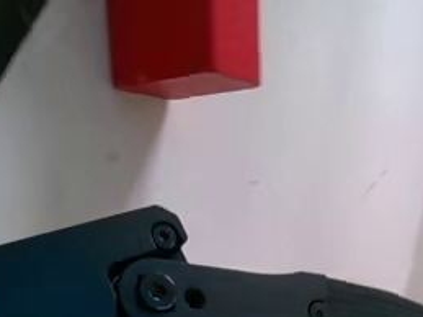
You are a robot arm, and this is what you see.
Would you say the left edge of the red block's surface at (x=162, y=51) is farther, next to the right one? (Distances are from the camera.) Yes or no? Yes
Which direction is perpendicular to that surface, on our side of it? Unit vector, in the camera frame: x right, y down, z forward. [-0.55, 0.01, -0.83]
